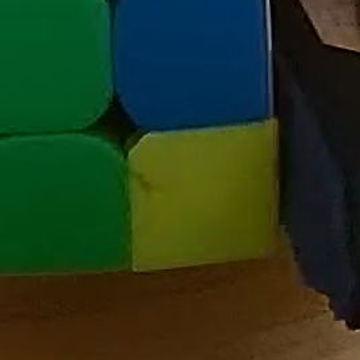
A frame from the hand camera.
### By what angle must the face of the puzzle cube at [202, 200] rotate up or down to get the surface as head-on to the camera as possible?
Turn it 23° up.

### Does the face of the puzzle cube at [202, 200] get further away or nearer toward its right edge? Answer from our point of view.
Further away.

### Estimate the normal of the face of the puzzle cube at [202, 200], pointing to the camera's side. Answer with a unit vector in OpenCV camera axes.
(0.17, 0.37, -0.91)

